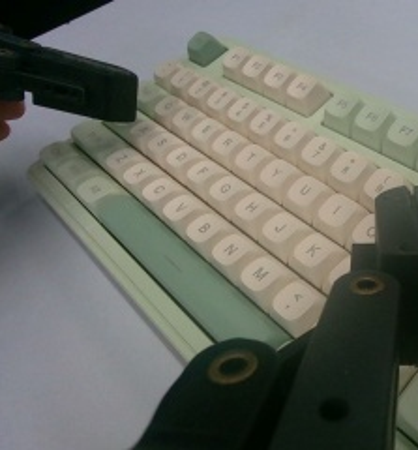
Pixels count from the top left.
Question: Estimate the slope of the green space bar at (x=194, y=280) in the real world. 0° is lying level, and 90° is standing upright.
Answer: 0°.

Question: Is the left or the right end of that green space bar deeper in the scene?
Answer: Left.

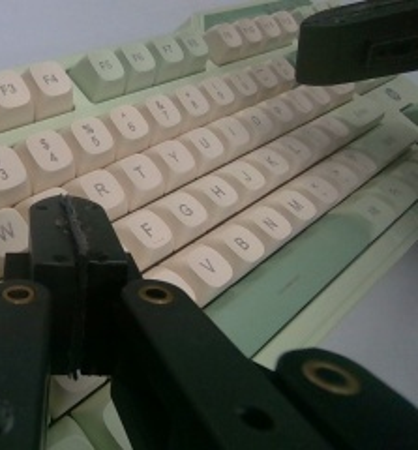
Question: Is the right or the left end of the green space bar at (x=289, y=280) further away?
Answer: Right.

